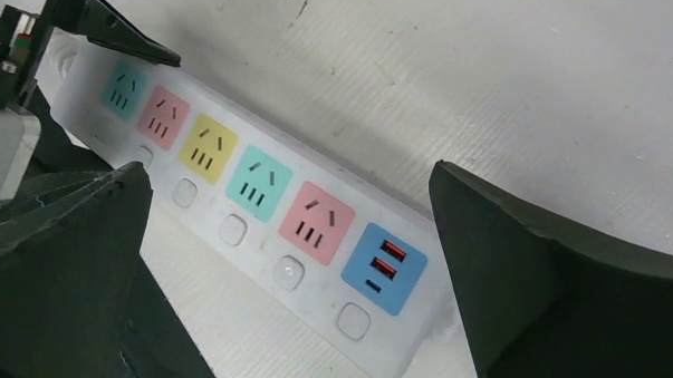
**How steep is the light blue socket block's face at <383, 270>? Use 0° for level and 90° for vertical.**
1°.

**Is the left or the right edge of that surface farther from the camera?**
Left.

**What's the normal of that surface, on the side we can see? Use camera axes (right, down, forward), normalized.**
[-0.36, -0.01, -0.93]

